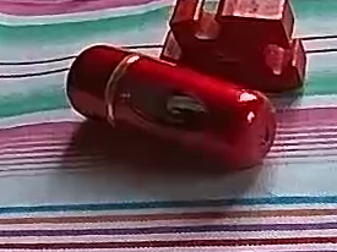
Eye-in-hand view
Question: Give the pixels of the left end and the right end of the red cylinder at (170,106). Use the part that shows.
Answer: (67,71) and (273,142)

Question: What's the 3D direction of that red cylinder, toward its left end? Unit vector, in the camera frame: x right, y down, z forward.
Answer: [-0.82, -0.30, 0.49]

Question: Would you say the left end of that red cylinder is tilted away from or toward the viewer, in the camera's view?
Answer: Away from the viewer.

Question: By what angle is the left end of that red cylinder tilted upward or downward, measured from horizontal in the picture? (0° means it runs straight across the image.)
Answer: Upward by 19 degrees.

